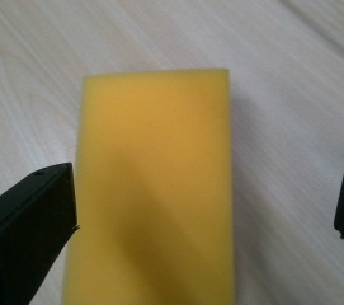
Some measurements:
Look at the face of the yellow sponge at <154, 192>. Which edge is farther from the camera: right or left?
Left
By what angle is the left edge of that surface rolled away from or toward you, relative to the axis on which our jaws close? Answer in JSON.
{"direction": "away", "degrees": 8}
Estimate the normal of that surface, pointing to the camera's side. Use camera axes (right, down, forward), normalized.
[-0.14, -0.22, -0.97]
